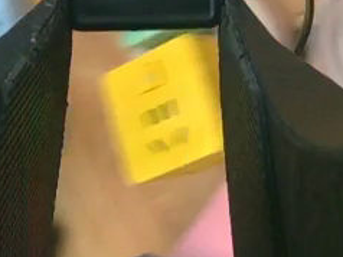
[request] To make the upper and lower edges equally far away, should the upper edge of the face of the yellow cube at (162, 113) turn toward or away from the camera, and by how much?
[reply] turn it away from the camera by 2°
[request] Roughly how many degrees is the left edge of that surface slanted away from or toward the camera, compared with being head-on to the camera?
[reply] away by 32°
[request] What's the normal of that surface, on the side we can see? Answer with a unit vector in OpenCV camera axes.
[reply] (-0.52, 0.04, -0.86)
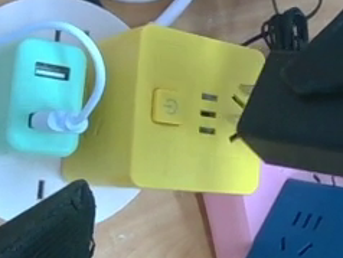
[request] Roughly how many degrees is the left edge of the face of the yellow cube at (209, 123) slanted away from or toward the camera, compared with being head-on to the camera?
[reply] toward by 36°
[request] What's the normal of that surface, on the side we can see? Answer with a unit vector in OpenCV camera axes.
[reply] (0.53, -0.04, -0.85)
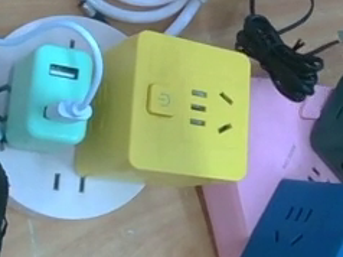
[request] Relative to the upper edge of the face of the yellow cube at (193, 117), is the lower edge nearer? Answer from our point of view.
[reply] yes
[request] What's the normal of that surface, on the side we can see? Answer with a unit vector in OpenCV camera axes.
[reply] (0.49, -0.11, -0.87)
